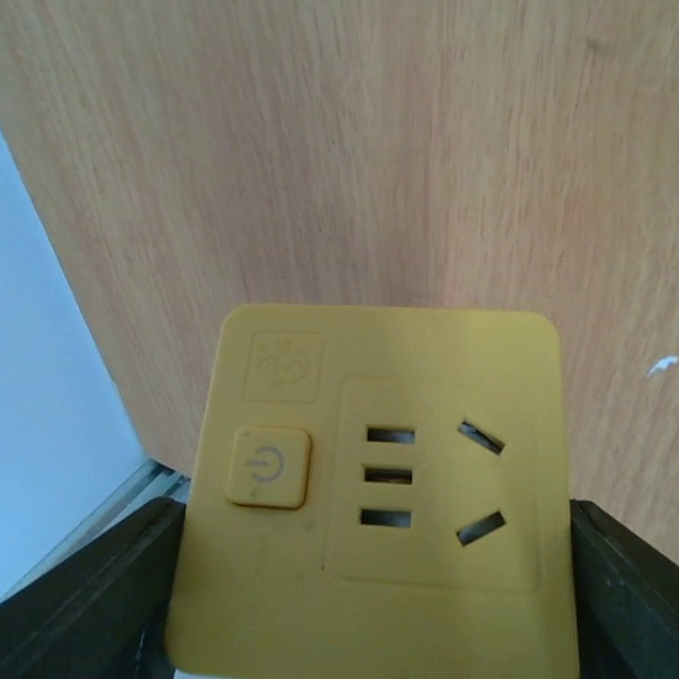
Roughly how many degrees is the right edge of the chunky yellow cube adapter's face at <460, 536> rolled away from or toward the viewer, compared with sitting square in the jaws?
3° toward
